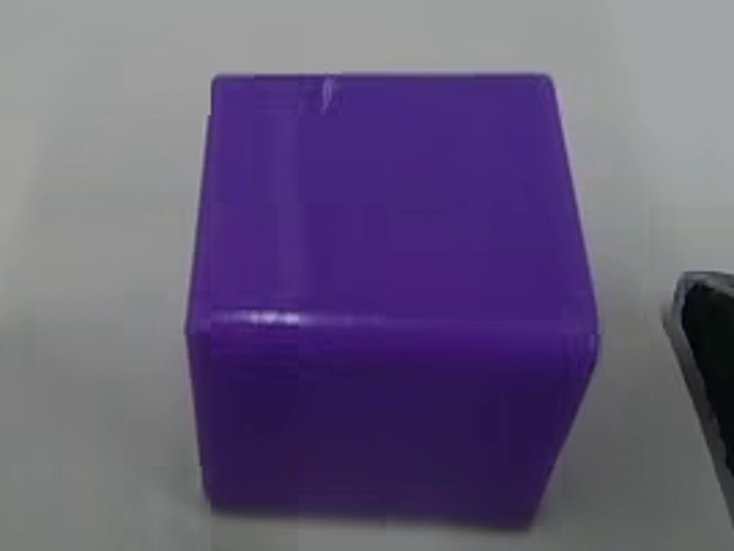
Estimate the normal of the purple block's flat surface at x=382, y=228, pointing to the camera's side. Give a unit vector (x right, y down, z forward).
x=0.08, y=-0.59, z=-0.80
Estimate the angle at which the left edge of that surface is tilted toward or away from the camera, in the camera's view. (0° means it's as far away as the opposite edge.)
7° toward
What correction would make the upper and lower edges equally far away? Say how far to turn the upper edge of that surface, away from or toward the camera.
turn it 39° toward the camera
